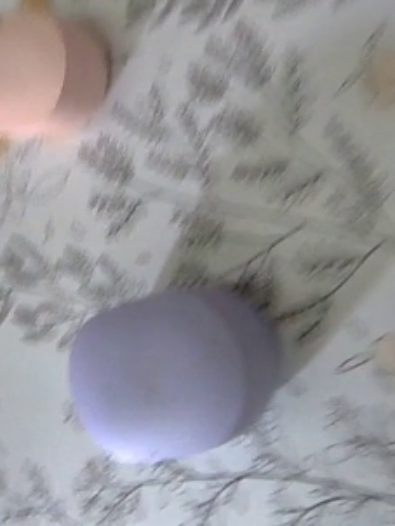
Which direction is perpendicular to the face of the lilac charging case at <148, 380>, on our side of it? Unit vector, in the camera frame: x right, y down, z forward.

[-0.54, -0.04, -0.84]

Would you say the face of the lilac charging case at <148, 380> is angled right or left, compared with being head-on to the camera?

Left.

